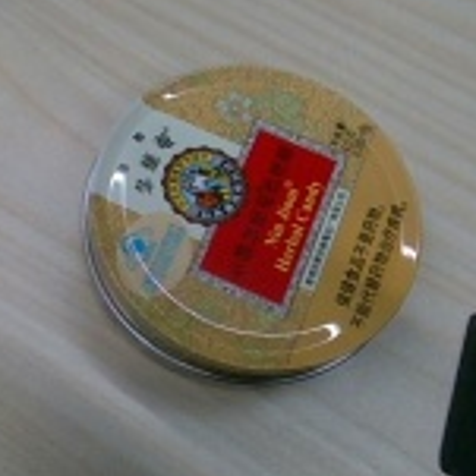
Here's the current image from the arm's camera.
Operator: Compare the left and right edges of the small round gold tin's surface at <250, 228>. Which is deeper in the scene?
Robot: the right edge
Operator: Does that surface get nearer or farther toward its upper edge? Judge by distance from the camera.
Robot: farther
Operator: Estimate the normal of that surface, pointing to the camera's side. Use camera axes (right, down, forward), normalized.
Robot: [0.27, -0.36, -0.89]
